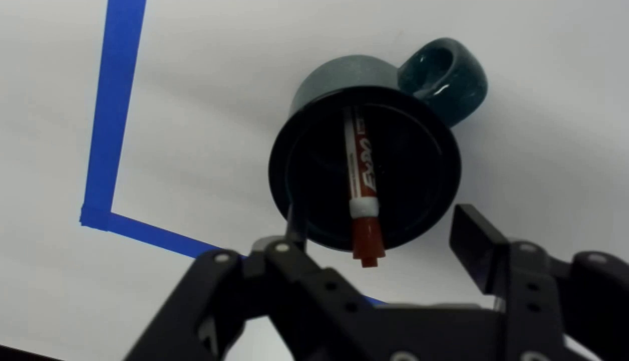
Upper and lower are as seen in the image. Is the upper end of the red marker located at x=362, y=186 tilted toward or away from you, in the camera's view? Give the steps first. Ends: upper x=353, y=106; lower x=372, y=266
Axis, lower to upper (right, down, forward): (-0.08, -0.96, 0.25)
Result: Away
